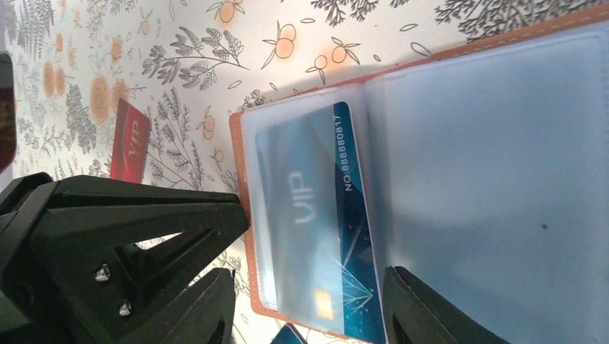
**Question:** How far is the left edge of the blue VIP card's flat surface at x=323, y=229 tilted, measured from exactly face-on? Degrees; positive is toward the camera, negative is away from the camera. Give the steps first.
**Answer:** Normal (right, down, forward): (-0.66, 0.08, -0.75)
Result: -39

